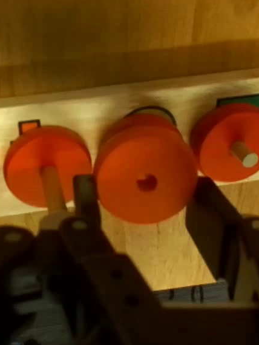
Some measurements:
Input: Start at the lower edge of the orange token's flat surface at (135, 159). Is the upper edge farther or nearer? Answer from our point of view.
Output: Nearer.
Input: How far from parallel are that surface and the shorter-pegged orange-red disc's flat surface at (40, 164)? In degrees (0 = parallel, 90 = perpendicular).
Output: 10 degrees.
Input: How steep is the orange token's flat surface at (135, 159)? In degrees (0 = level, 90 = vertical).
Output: 13 degrees.
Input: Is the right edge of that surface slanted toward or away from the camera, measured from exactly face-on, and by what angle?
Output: 10 degrees away.
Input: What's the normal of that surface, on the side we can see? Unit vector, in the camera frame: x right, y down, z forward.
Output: x=0.15, y=0.35, z=-0.92
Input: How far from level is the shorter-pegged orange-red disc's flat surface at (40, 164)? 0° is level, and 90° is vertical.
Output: 4 degrees.
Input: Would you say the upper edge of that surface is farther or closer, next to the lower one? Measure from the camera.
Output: Closer.
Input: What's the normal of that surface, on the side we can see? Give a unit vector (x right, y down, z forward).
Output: x=0.23, y=0.48, z=-0.85
